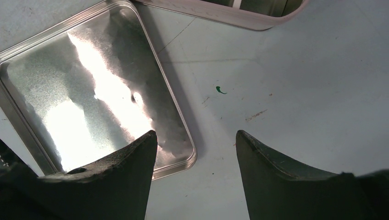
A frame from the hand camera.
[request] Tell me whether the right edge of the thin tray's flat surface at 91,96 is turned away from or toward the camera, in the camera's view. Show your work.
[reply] Normal (right, down, forward): [-0.09, 0.27, -0.96]
Result: toward
